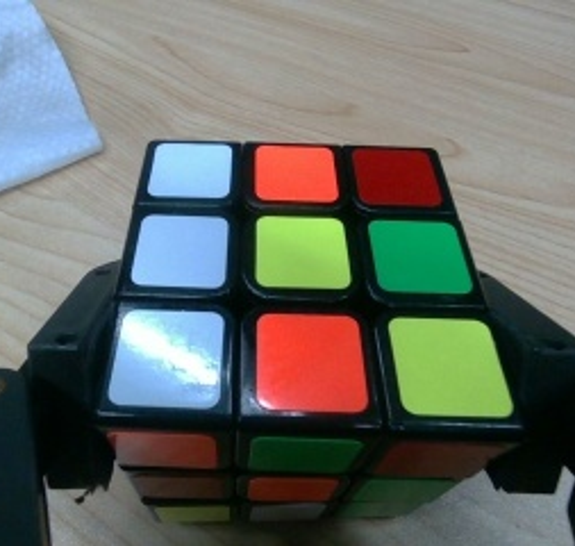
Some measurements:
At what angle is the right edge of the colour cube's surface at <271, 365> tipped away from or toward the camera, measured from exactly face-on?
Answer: 5 degrees away
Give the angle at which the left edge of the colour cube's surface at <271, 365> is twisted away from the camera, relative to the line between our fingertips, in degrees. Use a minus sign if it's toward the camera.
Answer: 0
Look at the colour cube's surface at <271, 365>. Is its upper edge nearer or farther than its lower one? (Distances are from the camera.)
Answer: farther
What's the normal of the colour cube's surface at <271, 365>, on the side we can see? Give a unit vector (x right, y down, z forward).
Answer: x=0.11, y=-0.56, z=-0.82
